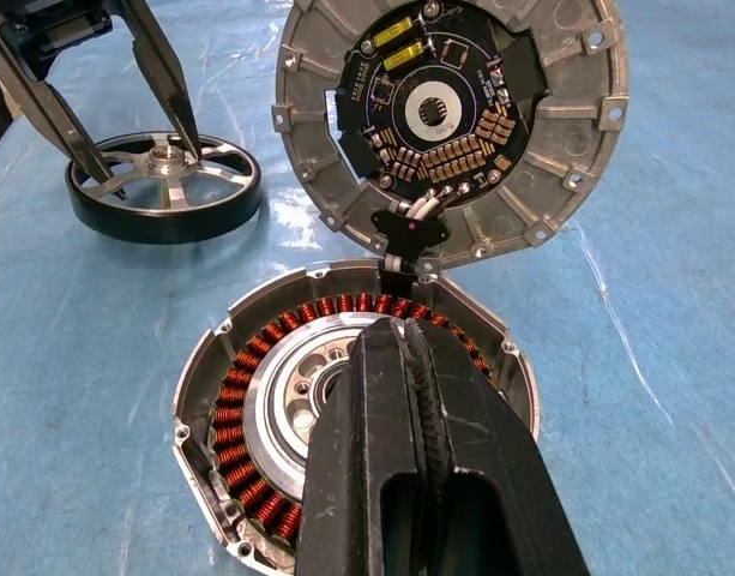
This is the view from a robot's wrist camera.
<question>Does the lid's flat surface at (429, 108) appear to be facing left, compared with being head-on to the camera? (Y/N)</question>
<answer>Y</answer>
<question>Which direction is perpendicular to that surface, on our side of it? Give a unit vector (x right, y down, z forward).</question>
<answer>(-0.40, 0.45, -0.80)</answer>
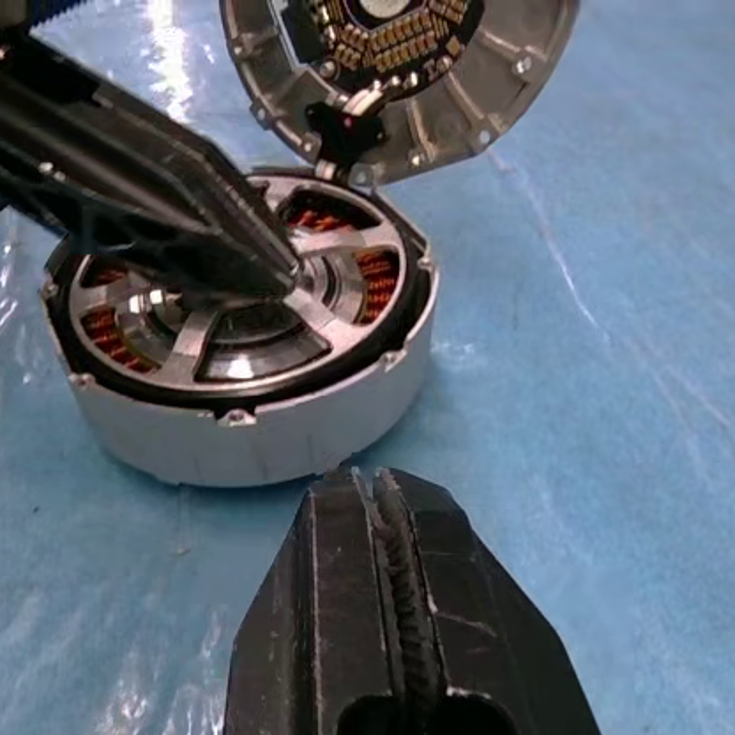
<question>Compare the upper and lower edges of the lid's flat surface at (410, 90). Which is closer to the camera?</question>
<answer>upper</answer>
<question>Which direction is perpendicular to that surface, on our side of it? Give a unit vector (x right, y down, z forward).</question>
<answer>(-0.24, 0.47, -0.85)</answer>
